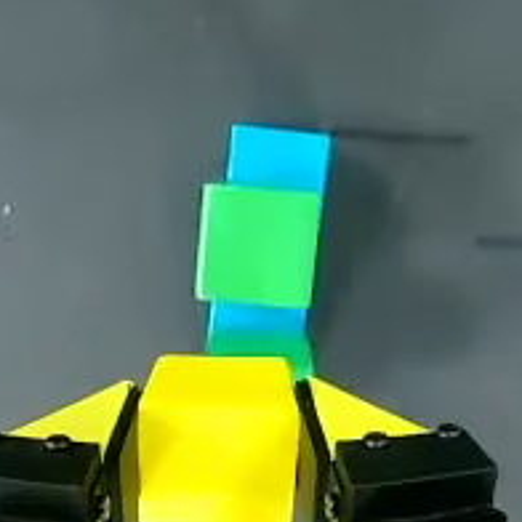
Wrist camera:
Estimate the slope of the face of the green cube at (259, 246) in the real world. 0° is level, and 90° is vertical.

1°

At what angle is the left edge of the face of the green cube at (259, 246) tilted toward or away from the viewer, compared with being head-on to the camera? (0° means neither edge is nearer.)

away by 3°

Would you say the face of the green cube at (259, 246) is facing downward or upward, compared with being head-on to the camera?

down

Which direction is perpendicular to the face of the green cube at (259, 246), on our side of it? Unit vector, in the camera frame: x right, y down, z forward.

[-0.04, 0.17, -0.99]

